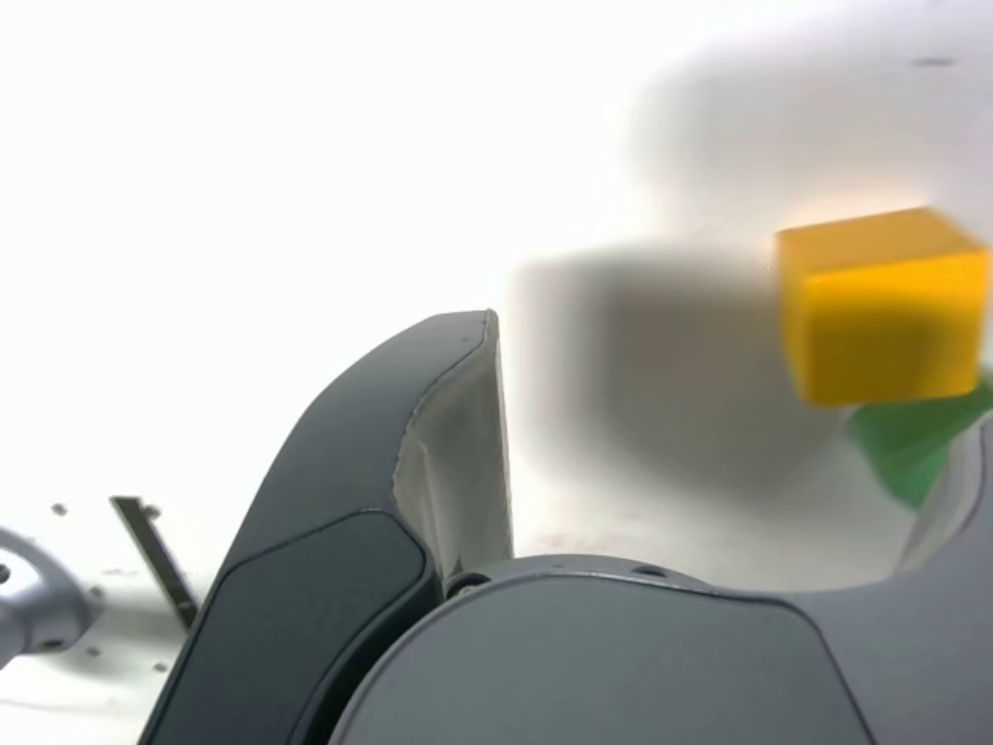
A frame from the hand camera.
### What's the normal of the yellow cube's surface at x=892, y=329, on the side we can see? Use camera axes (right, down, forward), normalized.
[-0.25, 0.48, -0.84]

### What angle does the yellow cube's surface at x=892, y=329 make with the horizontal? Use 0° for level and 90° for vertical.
3 degrees

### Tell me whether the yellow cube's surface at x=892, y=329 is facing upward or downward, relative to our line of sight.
Down

